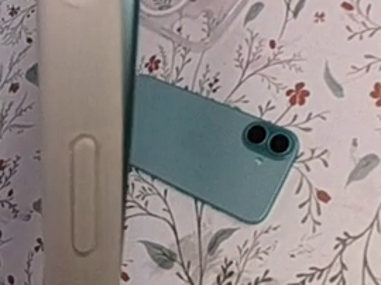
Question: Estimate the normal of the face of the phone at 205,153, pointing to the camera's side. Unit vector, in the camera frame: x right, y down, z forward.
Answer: x=-0.26, y=-0.34, z=-0.90

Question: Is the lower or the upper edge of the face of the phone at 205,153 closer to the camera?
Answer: lower

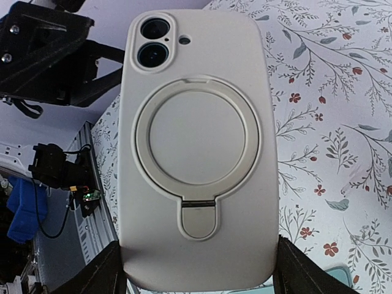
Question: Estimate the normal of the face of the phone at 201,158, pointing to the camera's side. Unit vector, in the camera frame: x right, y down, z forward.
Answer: x=0.01, y=-0.14, z=-0.99

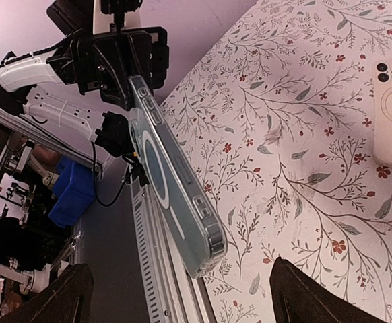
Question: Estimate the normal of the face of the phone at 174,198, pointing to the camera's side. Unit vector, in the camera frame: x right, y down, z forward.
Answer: x=-0.89, y=0.24, z=-0.38

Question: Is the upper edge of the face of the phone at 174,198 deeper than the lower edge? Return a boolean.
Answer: false

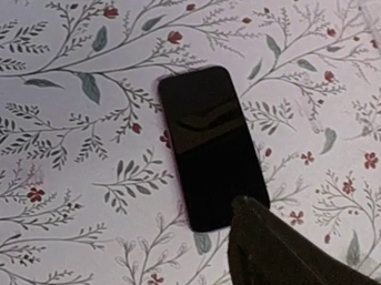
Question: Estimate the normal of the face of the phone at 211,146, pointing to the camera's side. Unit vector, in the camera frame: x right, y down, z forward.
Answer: x=0.10, y=-0.27, z=-0.96

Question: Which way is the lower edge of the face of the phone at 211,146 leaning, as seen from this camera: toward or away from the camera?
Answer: toward

